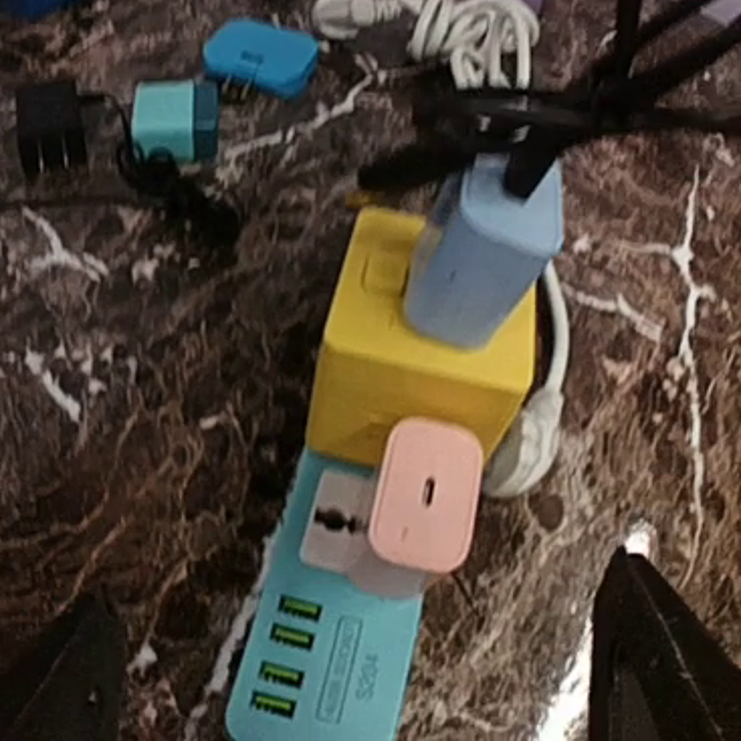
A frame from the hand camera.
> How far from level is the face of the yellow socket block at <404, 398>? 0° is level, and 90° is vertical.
87°
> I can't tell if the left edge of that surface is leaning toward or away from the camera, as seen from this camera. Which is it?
away
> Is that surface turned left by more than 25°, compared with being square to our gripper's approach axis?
no
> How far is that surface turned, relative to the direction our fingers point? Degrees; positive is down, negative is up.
19
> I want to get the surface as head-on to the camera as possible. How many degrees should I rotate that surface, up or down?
turn it up by 53°
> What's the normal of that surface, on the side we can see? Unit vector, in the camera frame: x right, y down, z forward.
[-0.20, 0.77, -0.61]
